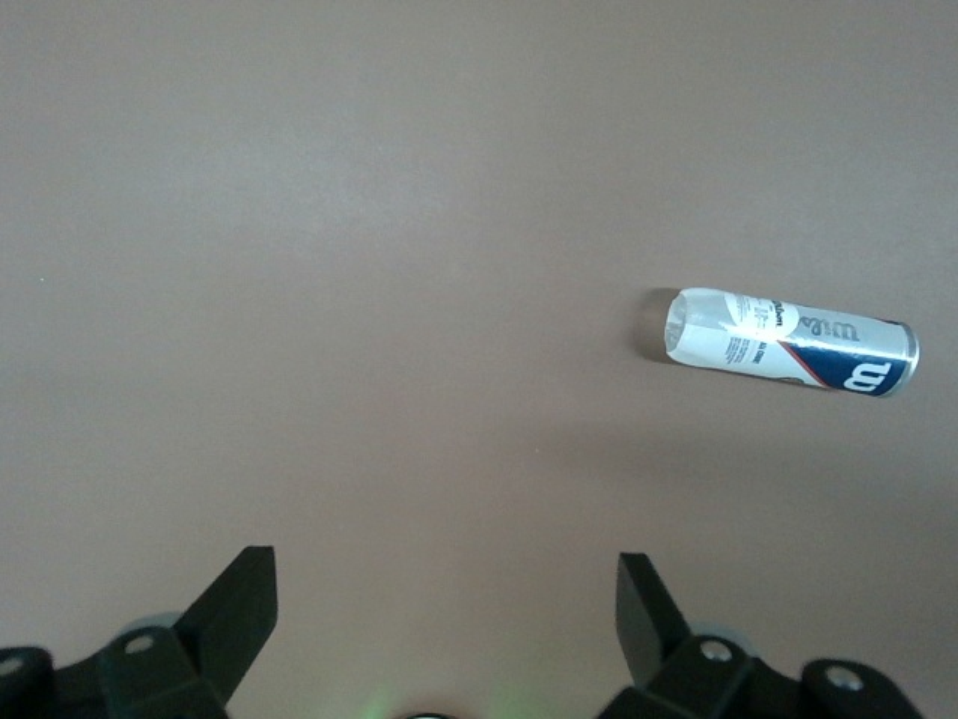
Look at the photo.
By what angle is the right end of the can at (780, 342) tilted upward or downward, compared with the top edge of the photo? 11° down
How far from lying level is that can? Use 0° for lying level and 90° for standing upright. 1°
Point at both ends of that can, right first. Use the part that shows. (915, 369) and (666, 319)
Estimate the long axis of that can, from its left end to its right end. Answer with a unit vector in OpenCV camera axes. [0.98, 0.19, -0.01]
